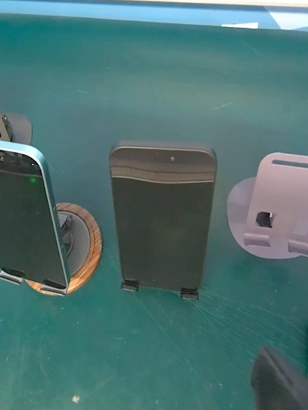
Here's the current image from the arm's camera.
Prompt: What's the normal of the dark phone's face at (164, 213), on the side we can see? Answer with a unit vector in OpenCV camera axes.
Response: (-0.08, 0.70, -0.71)

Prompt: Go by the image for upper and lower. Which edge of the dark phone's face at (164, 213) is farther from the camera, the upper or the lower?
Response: lower

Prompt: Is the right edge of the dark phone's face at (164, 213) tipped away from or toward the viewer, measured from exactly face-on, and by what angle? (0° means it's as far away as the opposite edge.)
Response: 5° toward

